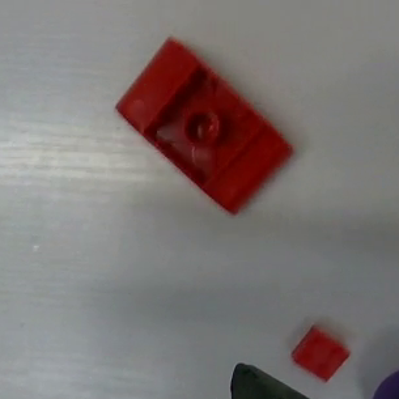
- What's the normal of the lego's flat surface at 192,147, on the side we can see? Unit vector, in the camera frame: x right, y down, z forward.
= [-0.17, 0.19, -0.97]
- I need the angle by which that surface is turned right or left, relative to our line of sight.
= left by 11 degrees
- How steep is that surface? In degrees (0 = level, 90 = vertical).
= 9 degrees
